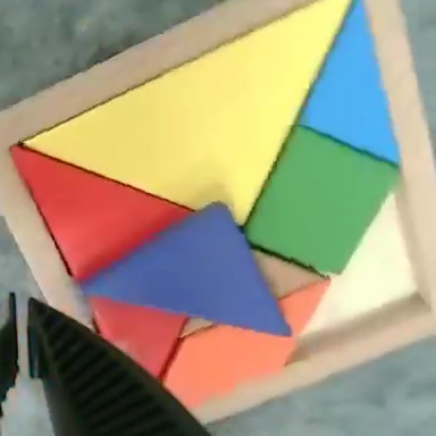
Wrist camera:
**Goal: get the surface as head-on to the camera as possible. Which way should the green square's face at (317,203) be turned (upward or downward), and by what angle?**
turn it 15 degrees up

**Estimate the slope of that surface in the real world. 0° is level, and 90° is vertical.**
1 degree

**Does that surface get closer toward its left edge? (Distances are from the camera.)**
yep

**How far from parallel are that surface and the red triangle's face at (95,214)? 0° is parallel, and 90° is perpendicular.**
1 degree

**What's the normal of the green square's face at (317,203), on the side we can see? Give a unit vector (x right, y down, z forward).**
[0.25, 0.25, -0.94]

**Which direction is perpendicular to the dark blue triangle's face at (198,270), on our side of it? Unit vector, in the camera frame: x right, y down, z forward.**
[0.25, 0.25, -0.94]

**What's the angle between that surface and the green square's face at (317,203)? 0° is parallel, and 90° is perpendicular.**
0 degrees

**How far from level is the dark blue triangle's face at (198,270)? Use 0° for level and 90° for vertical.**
1 degree

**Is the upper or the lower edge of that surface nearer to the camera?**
upper

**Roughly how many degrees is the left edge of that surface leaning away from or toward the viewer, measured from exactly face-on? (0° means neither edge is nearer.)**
13 degrees toward

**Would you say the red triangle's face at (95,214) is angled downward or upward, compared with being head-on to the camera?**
down

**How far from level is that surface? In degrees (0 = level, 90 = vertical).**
2 degrees

